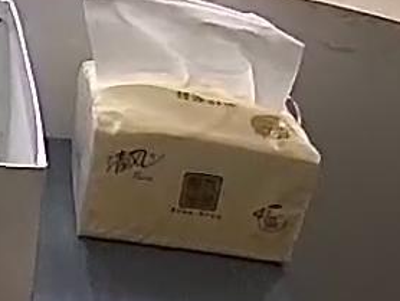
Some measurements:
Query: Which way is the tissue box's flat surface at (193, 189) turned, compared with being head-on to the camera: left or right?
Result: right
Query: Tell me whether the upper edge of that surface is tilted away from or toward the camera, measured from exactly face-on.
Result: toward the camera
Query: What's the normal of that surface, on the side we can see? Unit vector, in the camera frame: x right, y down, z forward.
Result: [0.16, 0.46, -0.87]
